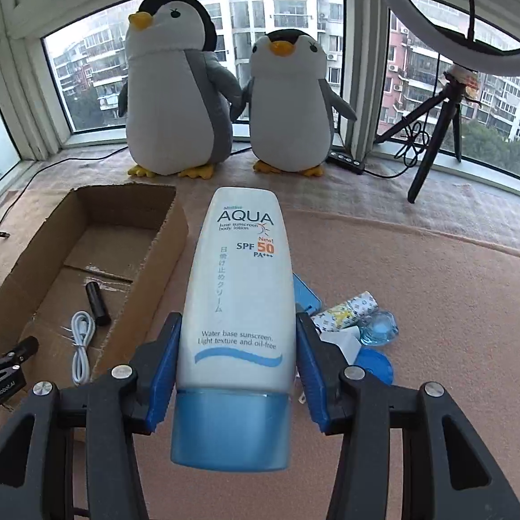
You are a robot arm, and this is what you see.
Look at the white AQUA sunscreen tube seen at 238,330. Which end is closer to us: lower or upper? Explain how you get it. Ends: lower 229,471; upper 246,187
Axis, upper to lower (right, down, forward): x=-0.01, y=0.84, z=-0.55
Result: lower
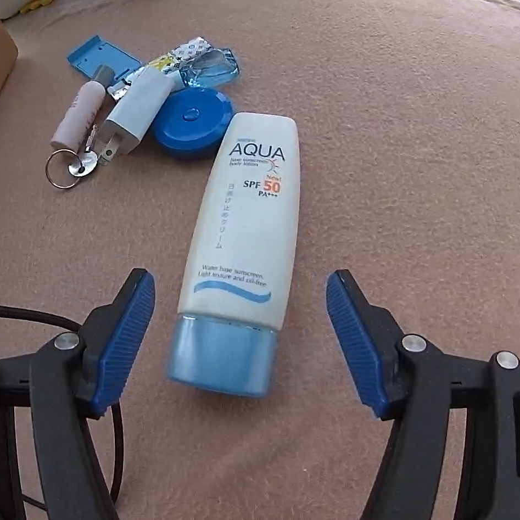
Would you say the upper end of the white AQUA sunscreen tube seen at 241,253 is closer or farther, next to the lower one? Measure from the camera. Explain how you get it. Ends: upper 265,113; lower 215,391
Axis, lower to upper (right, down, forward): x=0.14, y=-0.94, z=0.32
Result: farther
